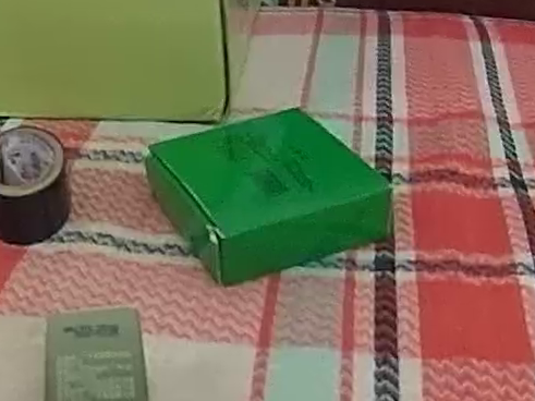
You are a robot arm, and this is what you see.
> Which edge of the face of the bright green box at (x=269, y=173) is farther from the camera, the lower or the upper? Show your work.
Normal (right, down, forward): [0.04, -0.83, -0.56]
Result: The upper edge.
